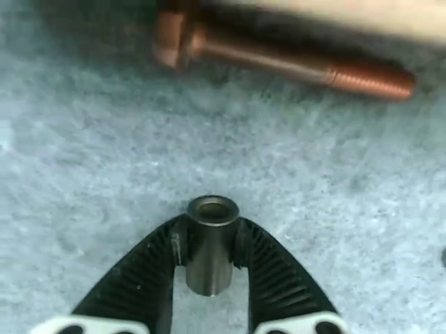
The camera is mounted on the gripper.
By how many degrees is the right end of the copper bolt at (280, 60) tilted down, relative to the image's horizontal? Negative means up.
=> 13
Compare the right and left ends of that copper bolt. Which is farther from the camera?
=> right
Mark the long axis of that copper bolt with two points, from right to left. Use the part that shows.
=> (412, 90) and (155, 32)
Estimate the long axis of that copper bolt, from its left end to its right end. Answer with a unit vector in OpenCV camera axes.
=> (0.96, 0.12, 0.24)
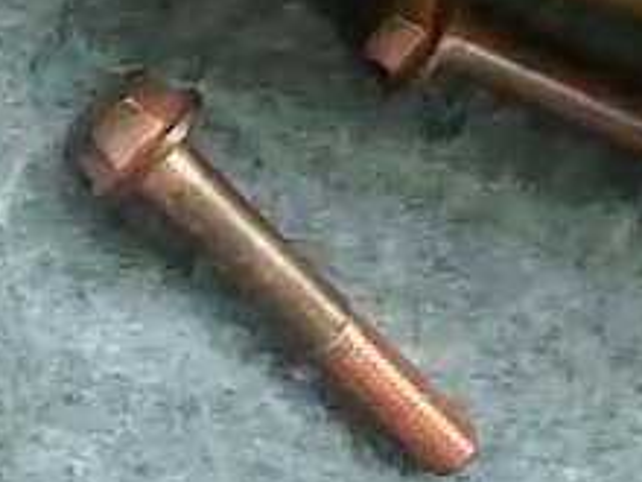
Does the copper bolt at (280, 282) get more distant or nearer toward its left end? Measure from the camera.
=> nearer
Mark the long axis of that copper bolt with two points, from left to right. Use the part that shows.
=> (97, 104) and (468, 463)
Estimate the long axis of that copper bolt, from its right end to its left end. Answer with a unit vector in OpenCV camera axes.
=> (-0.66, -0.66, -0.35)
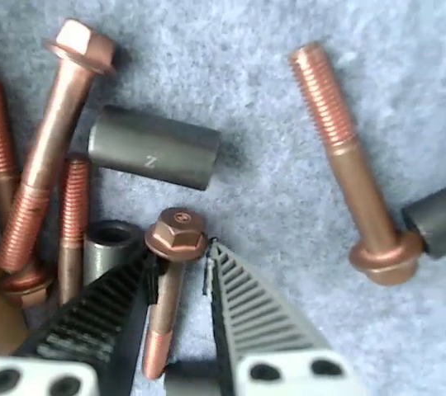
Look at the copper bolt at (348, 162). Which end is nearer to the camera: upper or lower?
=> upper
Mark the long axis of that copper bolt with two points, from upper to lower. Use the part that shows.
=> (304, 45) and (395, 284)
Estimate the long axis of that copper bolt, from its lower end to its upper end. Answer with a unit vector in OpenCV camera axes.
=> (-0.42, -0.85, -0.32)
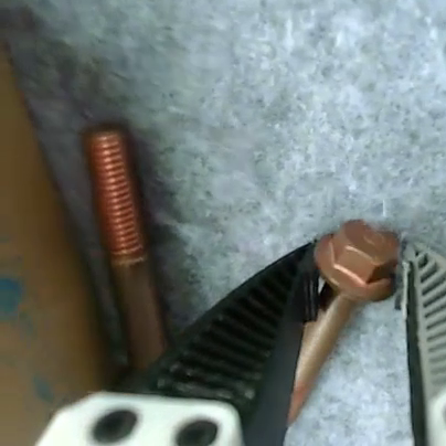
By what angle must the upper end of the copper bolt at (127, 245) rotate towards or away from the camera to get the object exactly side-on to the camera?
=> turn it 29° away from the camera
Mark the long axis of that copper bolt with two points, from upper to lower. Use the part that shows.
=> (104, 126) and (150, 366)
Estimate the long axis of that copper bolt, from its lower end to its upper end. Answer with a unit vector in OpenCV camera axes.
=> (-0.10, -0.89, -0.45)
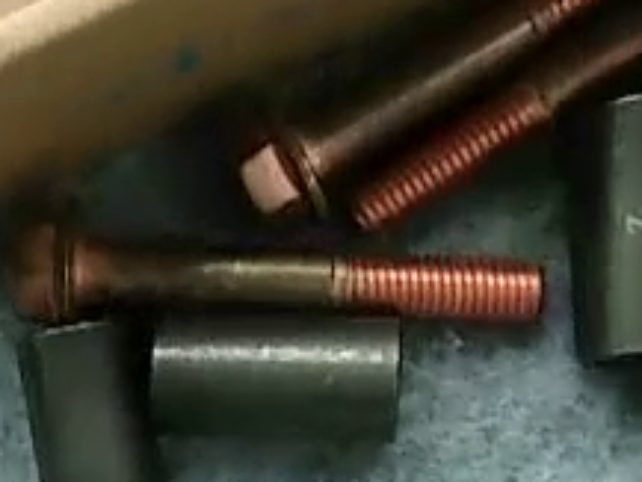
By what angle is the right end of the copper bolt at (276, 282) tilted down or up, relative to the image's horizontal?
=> 2° down
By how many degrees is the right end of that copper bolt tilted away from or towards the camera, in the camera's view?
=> 1° away
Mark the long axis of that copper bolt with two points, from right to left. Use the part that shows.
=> (544, 290) and (13, 273)
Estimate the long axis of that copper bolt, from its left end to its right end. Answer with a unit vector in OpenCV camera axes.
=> (1.00, 0.04, 0.05)
